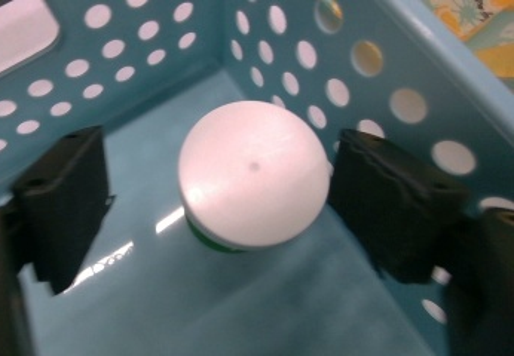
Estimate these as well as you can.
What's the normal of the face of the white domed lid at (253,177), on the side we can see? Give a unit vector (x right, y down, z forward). (0.14, -0.25, -0.96)
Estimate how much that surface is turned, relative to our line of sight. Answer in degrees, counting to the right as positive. 7
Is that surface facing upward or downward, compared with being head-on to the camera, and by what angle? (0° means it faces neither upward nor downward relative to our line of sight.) Upward by 15°.
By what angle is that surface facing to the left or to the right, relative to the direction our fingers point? To the left by 2°.
